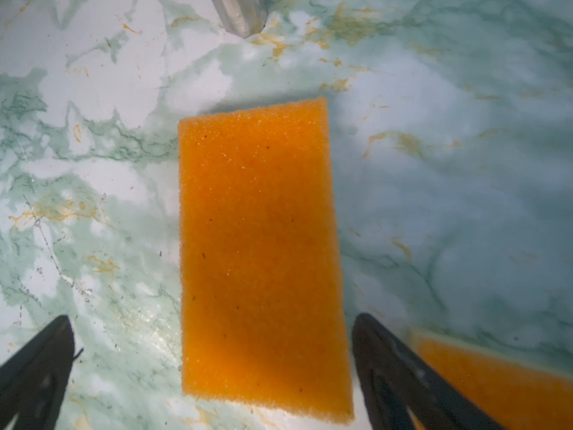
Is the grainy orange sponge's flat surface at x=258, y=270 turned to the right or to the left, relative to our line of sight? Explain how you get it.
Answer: Normal (right, down, forward): [-0.09, 0.04, -0.99]
Result: left
